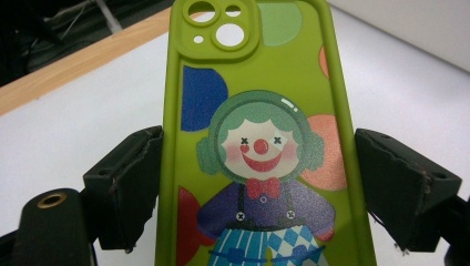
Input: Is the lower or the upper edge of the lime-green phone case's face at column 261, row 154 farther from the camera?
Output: The upper edge
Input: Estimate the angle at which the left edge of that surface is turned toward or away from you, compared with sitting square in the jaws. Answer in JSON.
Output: {"direction": "none", "degrees": 0}
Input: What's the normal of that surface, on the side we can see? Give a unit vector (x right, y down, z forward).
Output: x=0.00, y=-0.28, z=-0.96
